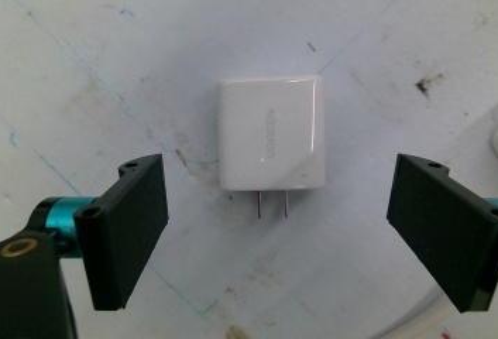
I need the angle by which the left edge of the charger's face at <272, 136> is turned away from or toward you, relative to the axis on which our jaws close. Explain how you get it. Normal (right, down, forward): x=-0.09, y=0.09, z=-0.99
Line between the fingertips: x=1.00, y=0.00, z=-0.01
Result: Away by 4°
